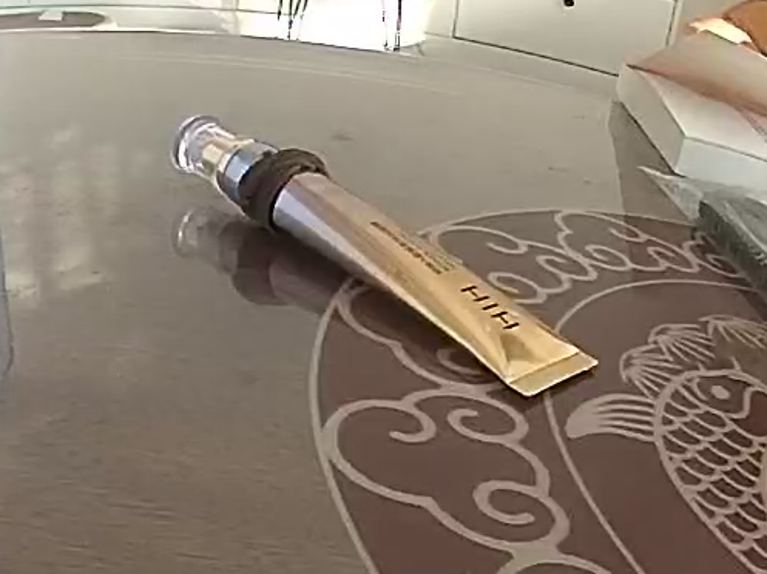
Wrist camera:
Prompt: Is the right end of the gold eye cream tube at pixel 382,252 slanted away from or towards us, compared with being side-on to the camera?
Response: Towards us

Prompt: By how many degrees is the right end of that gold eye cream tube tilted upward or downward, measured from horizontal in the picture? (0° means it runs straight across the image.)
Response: 34 deg downward

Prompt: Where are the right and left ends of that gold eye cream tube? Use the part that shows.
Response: 572,393 and 179,130

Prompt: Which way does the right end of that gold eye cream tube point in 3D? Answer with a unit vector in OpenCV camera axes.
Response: x=0.72, y=0.52, z=-0.45

